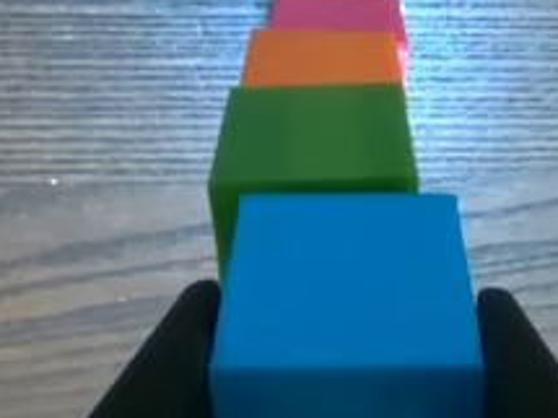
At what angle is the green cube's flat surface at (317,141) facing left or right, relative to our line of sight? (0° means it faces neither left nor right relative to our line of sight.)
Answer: Left by 1 deg
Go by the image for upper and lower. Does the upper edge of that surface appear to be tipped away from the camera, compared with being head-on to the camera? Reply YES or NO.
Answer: YES
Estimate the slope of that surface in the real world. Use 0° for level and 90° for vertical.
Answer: 81 deg
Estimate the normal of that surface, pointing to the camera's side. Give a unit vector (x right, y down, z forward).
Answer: (-0.04, -0.74, -0.67)
